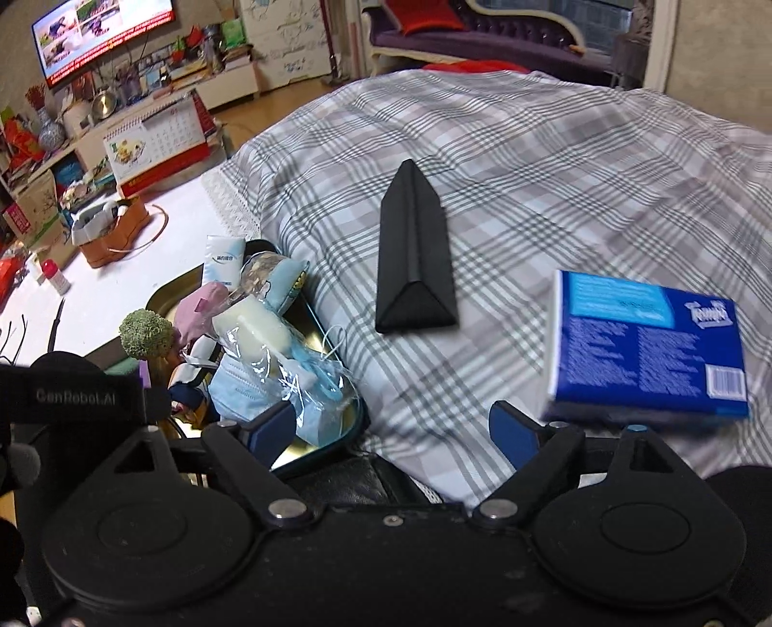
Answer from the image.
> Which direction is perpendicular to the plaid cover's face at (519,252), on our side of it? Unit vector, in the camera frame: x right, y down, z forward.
x=-0.16, y=-0.57, z=-0.80
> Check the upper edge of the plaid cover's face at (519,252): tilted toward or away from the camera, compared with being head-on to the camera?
away
